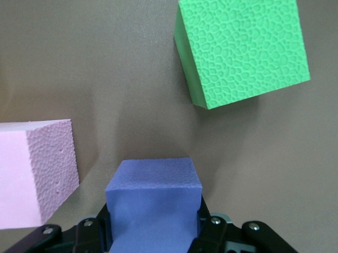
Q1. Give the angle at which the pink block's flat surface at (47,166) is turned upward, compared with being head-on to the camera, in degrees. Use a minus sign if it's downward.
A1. 5

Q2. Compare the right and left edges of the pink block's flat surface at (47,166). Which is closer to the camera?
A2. left

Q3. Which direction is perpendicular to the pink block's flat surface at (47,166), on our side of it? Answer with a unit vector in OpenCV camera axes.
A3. [1.00, -0.09, 0.02]

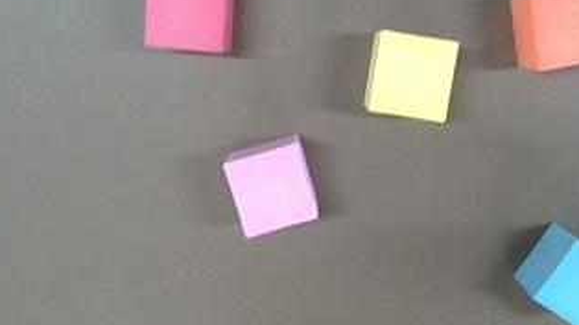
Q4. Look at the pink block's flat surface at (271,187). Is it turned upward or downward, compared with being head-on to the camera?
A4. down

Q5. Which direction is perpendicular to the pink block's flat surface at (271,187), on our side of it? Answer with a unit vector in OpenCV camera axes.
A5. [-0.03, 0.16, -0.99]

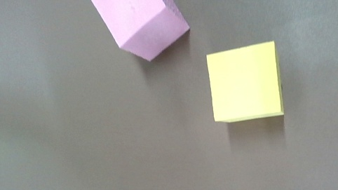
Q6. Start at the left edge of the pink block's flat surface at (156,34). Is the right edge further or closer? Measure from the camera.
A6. further

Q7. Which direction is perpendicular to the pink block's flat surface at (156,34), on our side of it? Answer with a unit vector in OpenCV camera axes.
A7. [0.48, 0.81, -0.32]

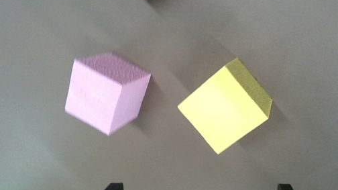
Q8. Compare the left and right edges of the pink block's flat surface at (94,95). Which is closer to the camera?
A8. right

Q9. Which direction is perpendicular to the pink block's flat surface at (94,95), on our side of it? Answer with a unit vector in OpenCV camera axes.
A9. [-0.43, 0.26, -0.87]

